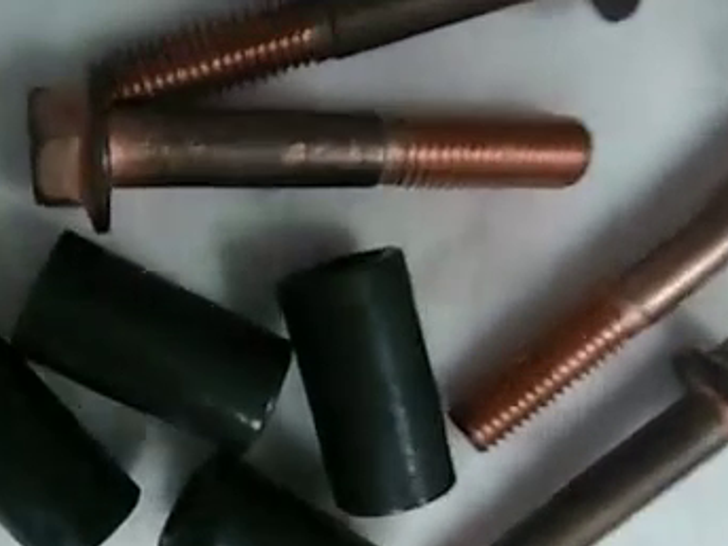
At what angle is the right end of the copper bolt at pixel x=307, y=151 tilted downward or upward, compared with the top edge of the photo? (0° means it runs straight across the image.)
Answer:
0 deg
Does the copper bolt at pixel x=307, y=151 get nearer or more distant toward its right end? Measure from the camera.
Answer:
More distant
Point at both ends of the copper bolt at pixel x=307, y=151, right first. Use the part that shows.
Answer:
x=590, y=152 and x=30, y=149
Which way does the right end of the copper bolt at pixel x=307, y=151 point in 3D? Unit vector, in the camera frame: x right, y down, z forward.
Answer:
x=0.96, y=0.00, z=0.27
